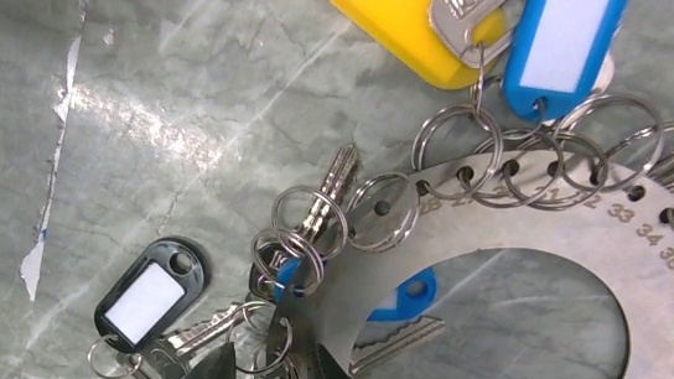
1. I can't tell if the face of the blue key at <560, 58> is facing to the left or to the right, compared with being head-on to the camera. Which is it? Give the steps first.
Normal (right, down, forward): [0.09, 0.31, -0.95]
Result: Right.
